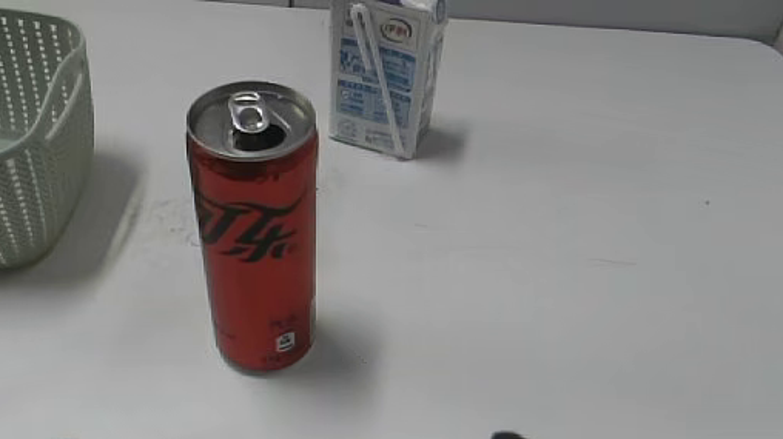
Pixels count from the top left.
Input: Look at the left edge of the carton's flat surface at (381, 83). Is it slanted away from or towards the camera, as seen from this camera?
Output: Away.
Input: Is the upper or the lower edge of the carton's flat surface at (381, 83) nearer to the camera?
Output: Upper.
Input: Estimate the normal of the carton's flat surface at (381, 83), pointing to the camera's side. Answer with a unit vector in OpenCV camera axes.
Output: [-0.37, 0.61, -0.70]
